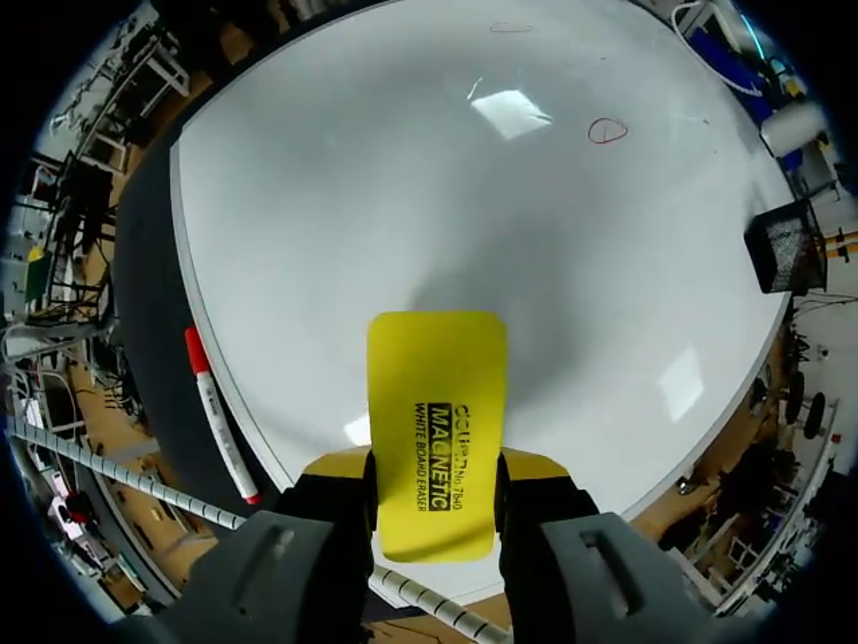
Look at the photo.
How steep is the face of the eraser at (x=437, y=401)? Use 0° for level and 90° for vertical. 4 degrees
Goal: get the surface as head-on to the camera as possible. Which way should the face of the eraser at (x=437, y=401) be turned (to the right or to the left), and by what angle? turn it 2 degrees left
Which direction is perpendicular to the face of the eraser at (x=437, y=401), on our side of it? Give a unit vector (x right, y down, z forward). (0.00, 0.00, -1.00)
